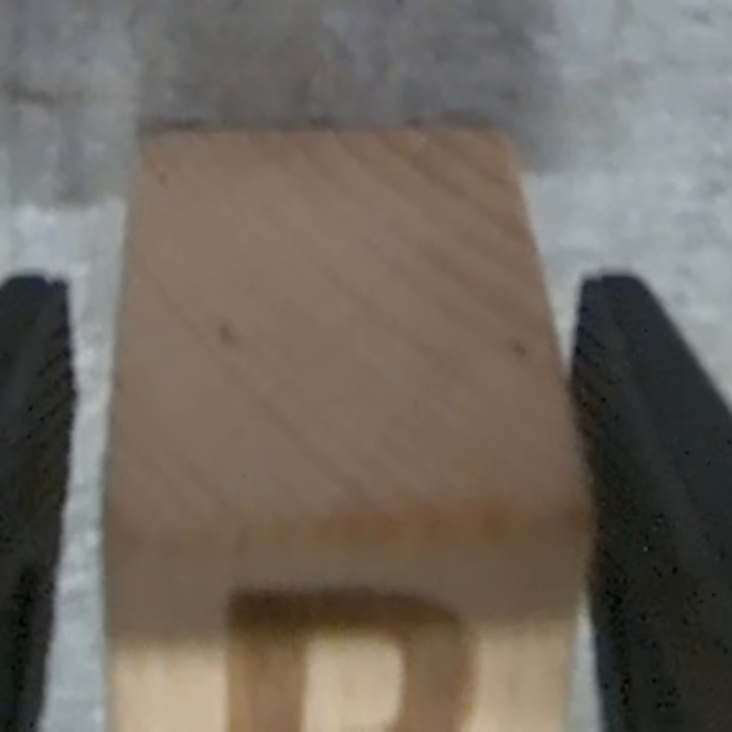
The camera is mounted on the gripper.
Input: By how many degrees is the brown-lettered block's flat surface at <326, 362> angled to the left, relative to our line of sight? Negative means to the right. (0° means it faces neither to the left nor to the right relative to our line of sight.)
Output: -5
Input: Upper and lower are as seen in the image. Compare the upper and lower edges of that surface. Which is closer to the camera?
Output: the lower edge
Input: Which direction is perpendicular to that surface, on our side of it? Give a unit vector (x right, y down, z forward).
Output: (0.08, -0.64, -0.76)
